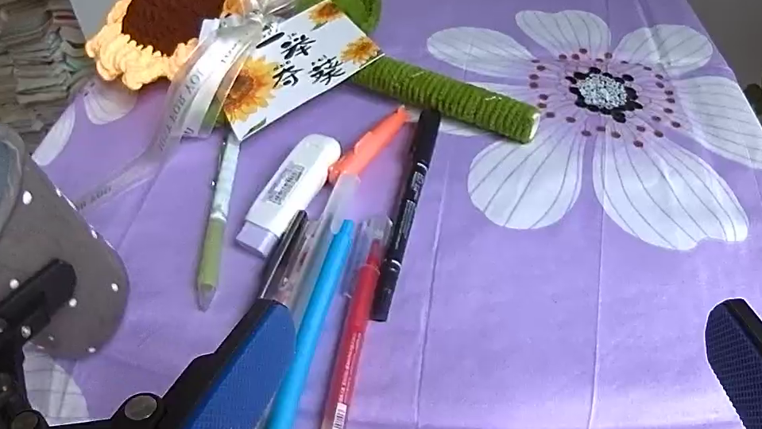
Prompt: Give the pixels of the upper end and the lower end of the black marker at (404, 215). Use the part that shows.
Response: (434, 110) and (377, 321)

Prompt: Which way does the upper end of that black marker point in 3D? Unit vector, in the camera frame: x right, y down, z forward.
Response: (0.25, -0.80, 0.55)

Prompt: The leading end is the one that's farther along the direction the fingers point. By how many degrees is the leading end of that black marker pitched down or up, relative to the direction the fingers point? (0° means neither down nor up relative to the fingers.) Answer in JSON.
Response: {"direction": "up", "degrees": 32}

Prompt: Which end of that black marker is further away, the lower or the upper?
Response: Upper.

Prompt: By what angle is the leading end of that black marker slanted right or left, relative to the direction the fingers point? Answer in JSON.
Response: {"direction": "right", "degrees": 7}

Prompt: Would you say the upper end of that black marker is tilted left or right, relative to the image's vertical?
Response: Right.

